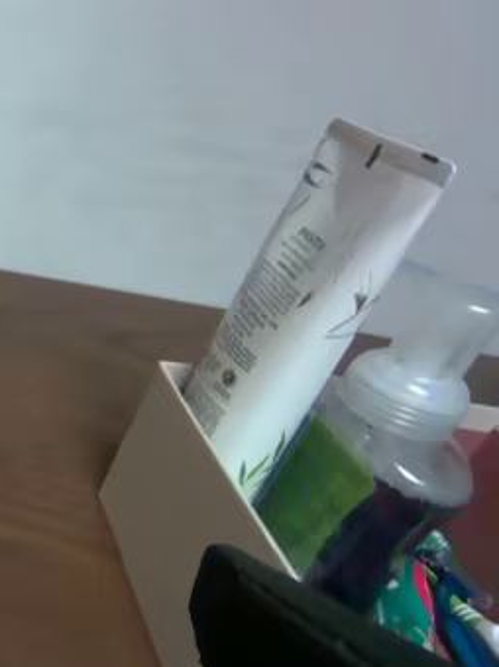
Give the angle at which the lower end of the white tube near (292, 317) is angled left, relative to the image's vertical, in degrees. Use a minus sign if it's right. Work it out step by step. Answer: Ends: lower (206, 477); upper (393, 131)
Result: 28
